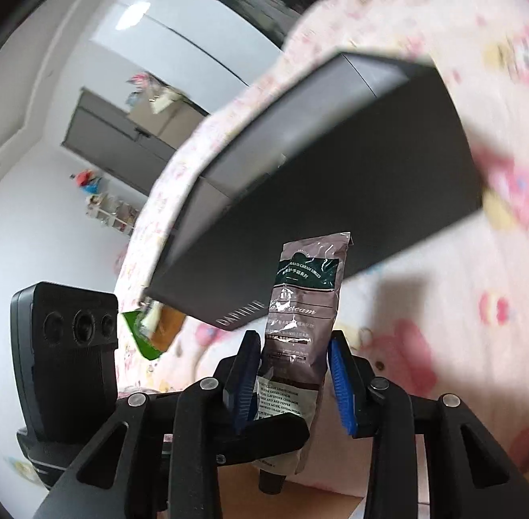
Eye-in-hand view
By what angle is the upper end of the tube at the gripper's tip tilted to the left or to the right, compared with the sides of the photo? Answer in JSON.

{"direction": "right", "degrees": 11}

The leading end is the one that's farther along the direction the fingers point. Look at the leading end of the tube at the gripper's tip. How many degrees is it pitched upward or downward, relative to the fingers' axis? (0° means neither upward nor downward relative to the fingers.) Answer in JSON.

{"direction": "up", "degrees": 62}

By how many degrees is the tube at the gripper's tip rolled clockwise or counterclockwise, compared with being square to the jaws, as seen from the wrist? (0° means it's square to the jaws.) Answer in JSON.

{"direction": "CW", "degrees": 12}

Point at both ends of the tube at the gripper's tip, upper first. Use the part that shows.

[318, 225] and [278, 425]

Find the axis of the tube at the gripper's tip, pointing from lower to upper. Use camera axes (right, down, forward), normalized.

x=0.22, y=-0.94, z=0.25

